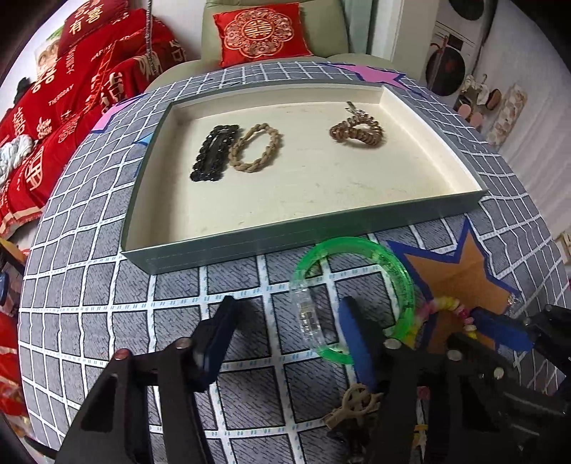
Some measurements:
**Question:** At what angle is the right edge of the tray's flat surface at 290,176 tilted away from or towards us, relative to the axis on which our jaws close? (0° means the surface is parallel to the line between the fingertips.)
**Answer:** 0°.

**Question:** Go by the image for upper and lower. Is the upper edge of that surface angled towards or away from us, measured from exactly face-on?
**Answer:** Away.

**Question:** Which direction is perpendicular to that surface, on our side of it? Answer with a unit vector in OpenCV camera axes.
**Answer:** x=0.00, y=-0.53, z=-0.85

